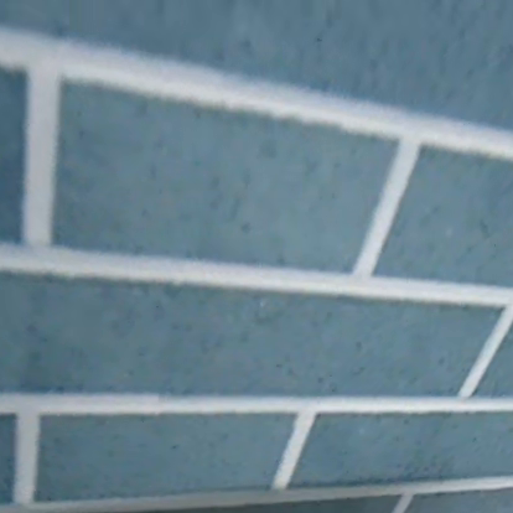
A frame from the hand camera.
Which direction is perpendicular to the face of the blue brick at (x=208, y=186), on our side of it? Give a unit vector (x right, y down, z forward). (0.32, 0.59, -0.74)
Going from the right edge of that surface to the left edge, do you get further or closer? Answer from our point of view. closer
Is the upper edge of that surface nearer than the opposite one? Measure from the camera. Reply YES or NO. YES
